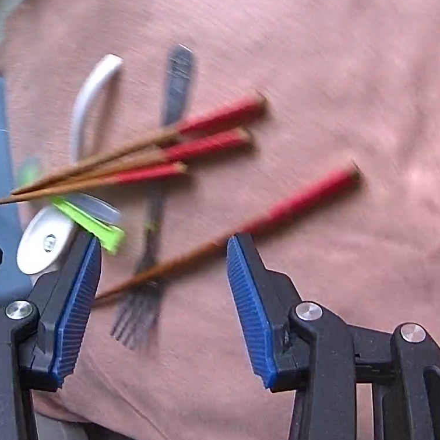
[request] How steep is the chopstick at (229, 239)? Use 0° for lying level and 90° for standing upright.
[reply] 0°
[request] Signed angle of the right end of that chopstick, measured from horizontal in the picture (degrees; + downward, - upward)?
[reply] -26
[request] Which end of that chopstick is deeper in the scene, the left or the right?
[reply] left
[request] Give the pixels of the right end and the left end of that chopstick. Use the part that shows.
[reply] (358, 168) and (94, 299)
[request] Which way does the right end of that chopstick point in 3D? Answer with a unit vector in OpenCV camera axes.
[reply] (0.74, -0.40, -0.54)
